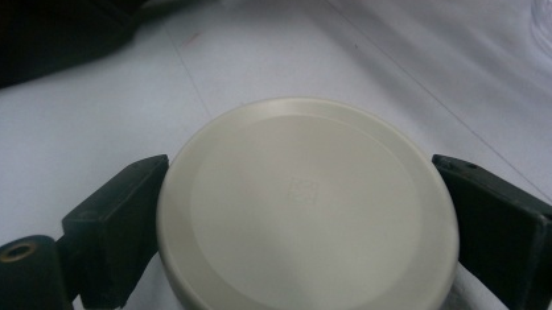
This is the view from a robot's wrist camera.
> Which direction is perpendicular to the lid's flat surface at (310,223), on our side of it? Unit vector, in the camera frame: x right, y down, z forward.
(0.00, -0.56, -0.83)
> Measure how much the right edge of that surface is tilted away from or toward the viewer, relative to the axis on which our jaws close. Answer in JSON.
{"direction": "toward", "degrees": 1}
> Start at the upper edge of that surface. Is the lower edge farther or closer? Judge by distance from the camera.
closer
